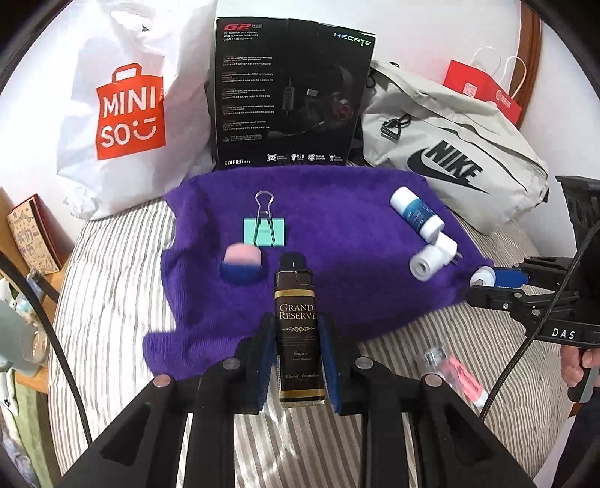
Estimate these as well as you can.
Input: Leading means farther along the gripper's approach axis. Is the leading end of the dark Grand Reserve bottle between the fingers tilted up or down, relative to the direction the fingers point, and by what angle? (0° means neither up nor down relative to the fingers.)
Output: Up by 44°.
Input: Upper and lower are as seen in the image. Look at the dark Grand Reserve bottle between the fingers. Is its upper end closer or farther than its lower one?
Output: Farther.
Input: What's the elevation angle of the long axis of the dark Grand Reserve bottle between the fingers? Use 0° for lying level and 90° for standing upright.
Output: 5°.
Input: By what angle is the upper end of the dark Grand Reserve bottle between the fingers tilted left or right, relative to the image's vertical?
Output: Left by 4°.
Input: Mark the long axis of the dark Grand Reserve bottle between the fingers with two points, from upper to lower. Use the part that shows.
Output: (291, 252) and (302, 406)
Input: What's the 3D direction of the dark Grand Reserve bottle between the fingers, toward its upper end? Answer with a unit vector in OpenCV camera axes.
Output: [-0.08, -0.81, 0.57]
